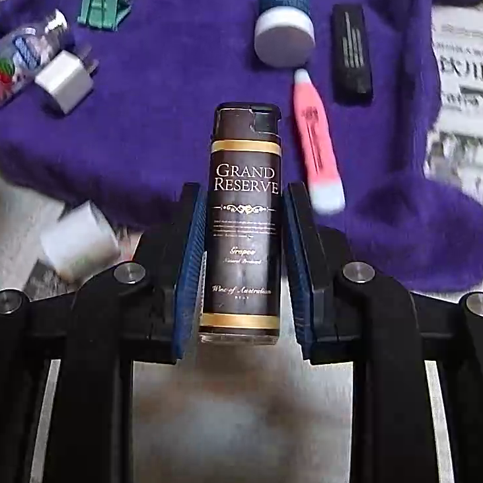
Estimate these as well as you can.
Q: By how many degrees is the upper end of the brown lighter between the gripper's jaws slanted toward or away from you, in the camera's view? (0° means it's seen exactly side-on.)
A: 16 degrees away from me
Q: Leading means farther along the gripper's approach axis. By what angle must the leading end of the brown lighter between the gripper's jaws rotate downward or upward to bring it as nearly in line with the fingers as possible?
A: turn it 42 degrees downward
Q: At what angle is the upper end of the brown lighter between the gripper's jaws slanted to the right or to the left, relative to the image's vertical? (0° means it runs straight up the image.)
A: 1 degree to the right
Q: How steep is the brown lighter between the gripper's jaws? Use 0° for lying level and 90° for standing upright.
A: 7 degrees
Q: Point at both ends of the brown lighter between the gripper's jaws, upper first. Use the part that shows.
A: 247,102 and 243,343
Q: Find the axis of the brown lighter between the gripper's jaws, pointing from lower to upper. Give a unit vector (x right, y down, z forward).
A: x=0.02, y=-0.98, z=0.21
